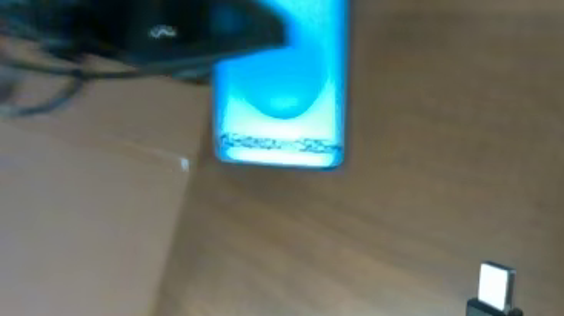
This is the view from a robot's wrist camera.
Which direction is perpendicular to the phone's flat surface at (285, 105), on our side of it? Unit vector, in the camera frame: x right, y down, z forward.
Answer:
(-0.41, 0.04, -0.91)
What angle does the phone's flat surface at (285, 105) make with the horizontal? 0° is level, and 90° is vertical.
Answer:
40 degrees
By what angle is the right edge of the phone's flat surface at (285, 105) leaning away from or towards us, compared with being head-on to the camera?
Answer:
24 degrees towards
